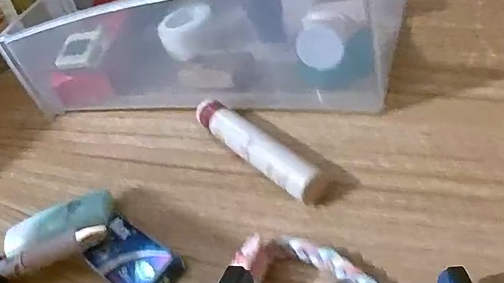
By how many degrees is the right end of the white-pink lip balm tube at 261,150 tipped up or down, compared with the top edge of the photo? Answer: Down by 37°.
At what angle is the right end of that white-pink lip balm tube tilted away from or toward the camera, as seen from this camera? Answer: Toward by 45°.
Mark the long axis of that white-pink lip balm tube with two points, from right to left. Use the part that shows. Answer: 324,197 and 199,103
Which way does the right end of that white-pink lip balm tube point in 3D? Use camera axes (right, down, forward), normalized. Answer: [0.56, 0.42, -0.71]
